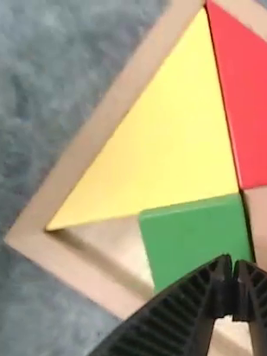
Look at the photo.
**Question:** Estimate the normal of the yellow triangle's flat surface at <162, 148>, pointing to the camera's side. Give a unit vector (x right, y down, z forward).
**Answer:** (-0.22, -0.05, -0.97)

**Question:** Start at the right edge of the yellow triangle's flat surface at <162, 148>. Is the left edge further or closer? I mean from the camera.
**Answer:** Further

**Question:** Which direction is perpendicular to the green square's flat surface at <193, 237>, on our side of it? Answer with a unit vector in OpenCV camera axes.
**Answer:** (-0.21, 0.06, -0.97)

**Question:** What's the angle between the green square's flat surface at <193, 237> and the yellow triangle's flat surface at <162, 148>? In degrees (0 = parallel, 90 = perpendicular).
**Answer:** 6 degrees

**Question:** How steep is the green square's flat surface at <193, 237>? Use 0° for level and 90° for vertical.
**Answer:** 5 degrees

